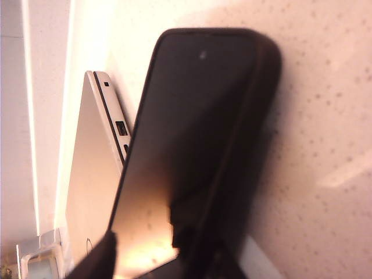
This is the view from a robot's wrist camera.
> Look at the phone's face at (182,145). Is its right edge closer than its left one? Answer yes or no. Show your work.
Normal (right, down, forward): [-0.77, -0.01, -0.63]
Result: Yes.
